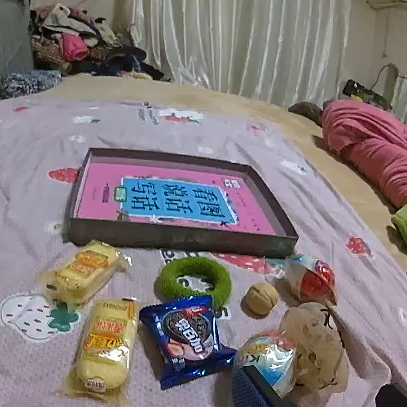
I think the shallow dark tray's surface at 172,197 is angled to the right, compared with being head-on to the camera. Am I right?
yes
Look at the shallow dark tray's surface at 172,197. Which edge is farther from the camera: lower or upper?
upper
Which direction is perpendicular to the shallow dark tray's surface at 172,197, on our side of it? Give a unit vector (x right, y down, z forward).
x=0.22, y=-0.84, z=-0.50
